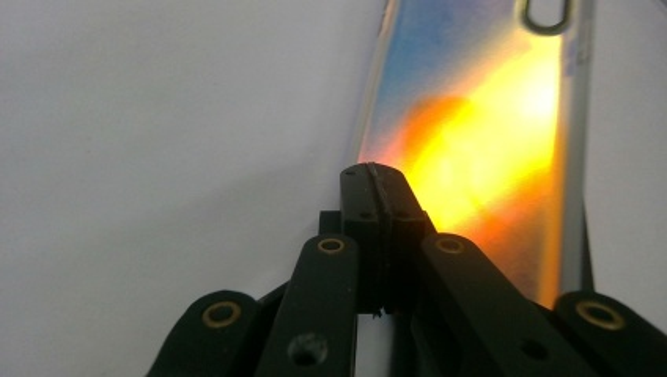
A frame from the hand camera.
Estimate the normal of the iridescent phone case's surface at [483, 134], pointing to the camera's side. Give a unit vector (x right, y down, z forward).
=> (0.22, -0.26, -0.94)
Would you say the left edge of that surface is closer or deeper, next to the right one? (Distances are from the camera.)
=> closer
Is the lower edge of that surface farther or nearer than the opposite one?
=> nearer
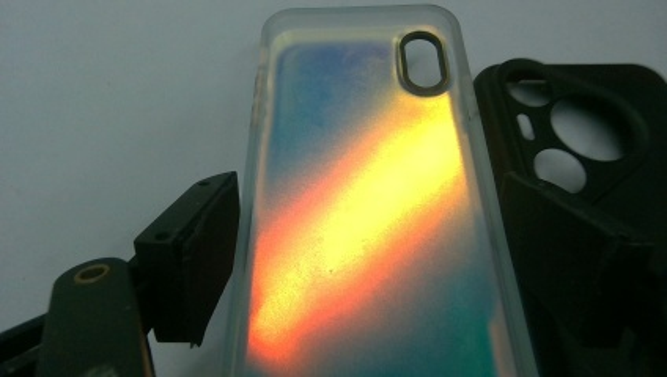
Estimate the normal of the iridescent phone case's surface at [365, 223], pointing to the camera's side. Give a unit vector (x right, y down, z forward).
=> (-0.05, -0.35, -0.93)
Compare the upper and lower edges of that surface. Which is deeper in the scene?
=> upper
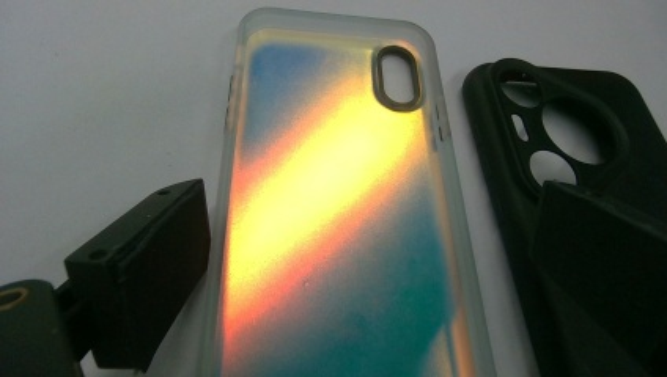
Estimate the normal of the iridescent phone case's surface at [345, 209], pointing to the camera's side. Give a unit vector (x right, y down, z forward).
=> (0.15, -0.41, -0.90)
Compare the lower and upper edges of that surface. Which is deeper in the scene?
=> upper
